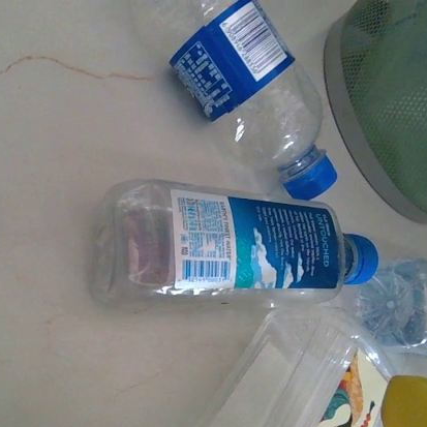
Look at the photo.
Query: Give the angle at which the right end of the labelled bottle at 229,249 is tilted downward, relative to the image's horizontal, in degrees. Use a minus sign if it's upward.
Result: 6
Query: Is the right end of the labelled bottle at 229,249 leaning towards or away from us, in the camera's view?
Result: Away from us
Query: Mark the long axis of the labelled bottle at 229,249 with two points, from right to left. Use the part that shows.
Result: 377,265 and 94,234
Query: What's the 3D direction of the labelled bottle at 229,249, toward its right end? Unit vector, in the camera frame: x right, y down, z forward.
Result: [0.87, 0.13, 0.48]
